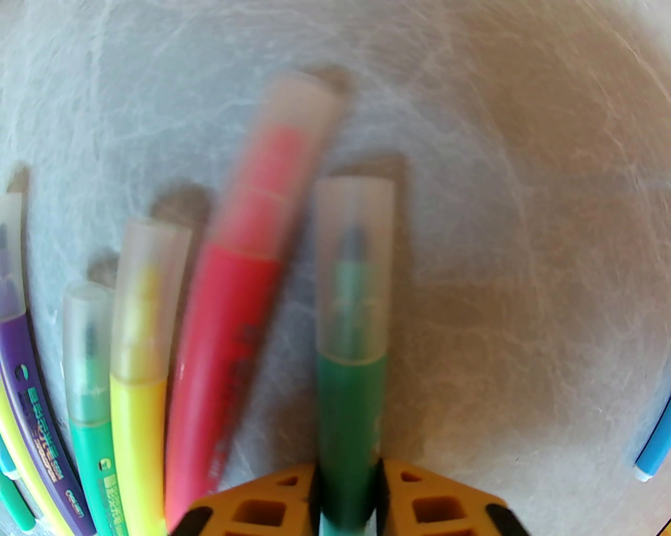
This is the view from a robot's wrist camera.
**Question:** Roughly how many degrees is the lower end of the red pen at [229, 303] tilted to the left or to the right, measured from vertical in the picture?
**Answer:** left by 15 degrees

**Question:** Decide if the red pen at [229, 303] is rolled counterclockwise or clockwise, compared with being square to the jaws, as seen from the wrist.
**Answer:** CW

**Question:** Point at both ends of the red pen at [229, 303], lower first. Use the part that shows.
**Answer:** [184, 534] and [310, 76]

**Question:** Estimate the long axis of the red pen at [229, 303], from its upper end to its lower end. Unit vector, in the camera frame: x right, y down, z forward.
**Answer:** (-0.31, 0.95, 0.01)

